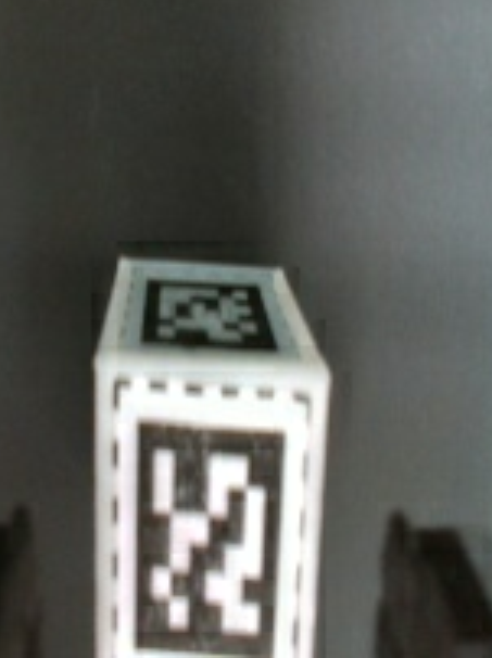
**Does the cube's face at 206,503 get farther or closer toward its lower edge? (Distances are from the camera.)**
Farther

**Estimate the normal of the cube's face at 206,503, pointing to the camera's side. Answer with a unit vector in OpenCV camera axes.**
[0.13, 0.31, -0.94]

